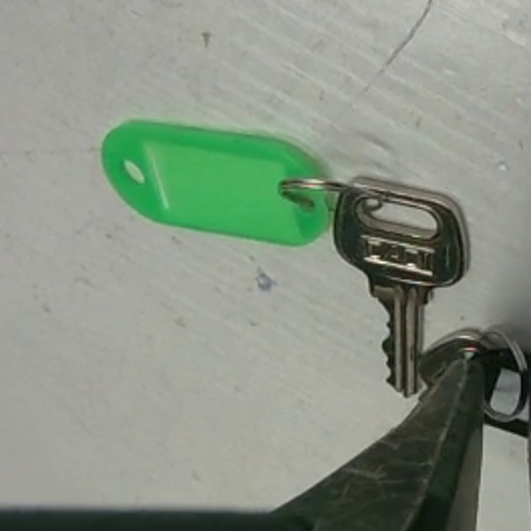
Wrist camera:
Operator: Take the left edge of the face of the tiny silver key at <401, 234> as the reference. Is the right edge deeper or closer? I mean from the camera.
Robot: closer
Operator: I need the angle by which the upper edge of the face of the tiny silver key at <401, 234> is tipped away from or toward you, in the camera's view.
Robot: 33 degrees toward me
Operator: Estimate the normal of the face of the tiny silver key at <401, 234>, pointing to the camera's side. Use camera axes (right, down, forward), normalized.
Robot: x=-0.48, y=0.53, z=-0.69
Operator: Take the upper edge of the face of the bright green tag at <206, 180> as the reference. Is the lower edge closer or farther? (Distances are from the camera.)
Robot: farther
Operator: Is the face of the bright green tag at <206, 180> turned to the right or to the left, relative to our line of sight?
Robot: to the left
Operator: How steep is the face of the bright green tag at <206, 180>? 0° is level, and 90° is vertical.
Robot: 1 degree
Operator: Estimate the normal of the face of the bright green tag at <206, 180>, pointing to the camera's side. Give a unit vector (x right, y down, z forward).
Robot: x=-0.51, y=0.58, z=-0.63
